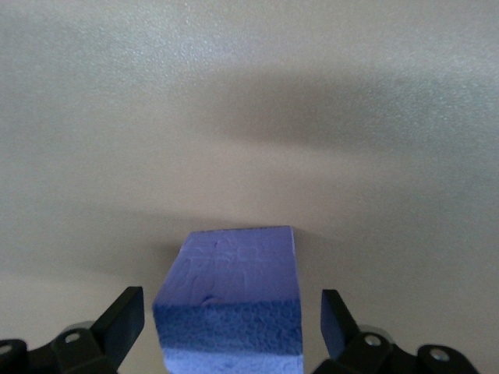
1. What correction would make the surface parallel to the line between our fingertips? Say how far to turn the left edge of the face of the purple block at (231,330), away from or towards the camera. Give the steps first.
Normal (right, down, forward): [-0.04, 0.30, -0.95]
Line between the fingertips: [1.00, -0.02, -0.01]
Result: Turn it 2° towards the camera
